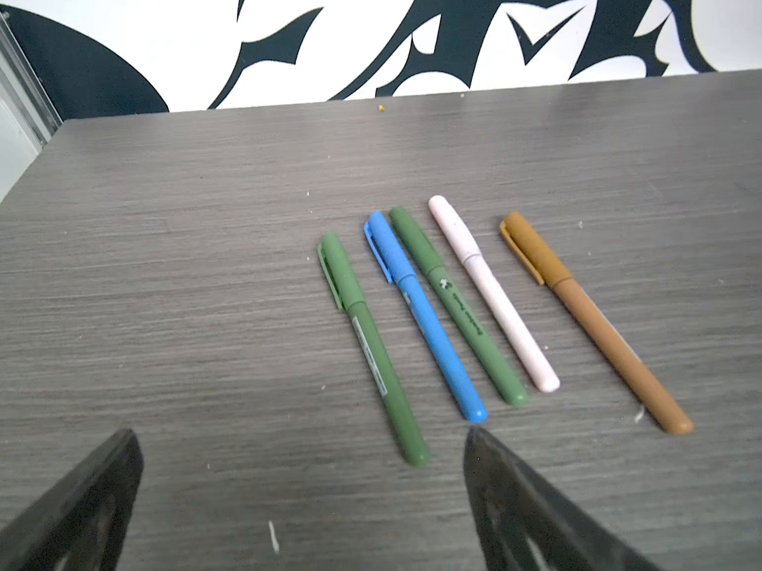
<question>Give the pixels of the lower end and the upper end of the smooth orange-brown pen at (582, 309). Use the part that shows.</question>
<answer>(685, 433) and (506, 216)</answer>
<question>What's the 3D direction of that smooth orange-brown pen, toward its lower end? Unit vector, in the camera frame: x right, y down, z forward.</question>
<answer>x=0.32, y=0.78, z=-0.54</answer>
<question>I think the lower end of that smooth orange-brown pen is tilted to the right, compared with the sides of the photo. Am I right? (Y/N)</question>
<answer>Y</answer>
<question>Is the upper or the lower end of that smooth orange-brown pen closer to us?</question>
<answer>lower</answer>
